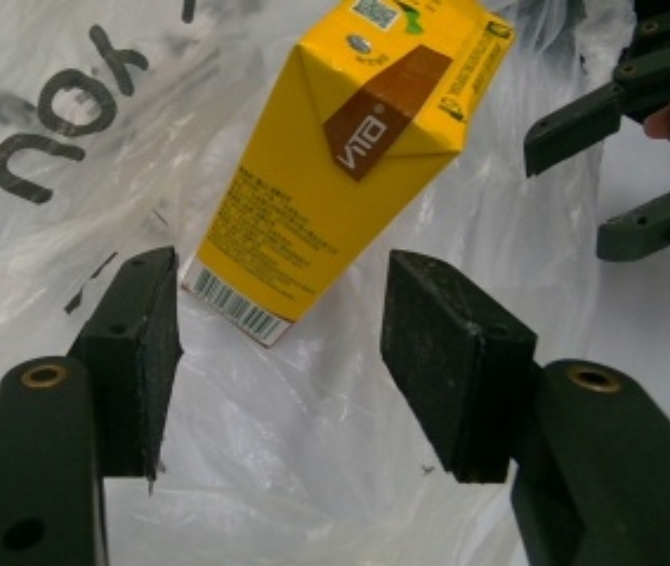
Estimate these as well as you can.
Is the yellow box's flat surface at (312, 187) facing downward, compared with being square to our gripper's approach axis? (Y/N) Y
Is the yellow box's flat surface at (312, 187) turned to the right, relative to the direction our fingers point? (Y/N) N
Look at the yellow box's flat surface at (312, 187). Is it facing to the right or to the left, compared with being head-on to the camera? To the left.
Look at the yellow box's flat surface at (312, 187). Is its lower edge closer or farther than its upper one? Farther.
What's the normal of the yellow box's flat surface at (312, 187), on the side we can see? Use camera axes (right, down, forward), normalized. [-0.37, 0.66, -0.66]
